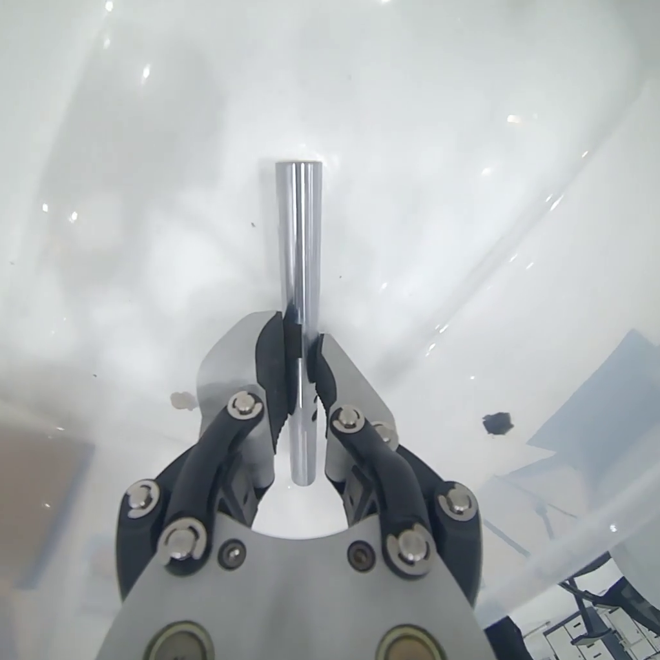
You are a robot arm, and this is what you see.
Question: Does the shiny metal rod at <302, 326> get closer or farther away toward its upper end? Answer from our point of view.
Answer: Closer

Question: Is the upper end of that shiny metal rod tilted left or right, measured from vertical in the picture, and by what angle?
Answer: 0 deg

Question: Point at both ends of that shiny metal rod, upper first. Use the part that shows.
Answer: <302, 161> and <302, 485>

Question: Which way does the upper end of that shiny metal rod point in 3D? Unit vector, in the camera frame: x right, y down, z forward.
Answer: (0.03, -0.92, -0.39)

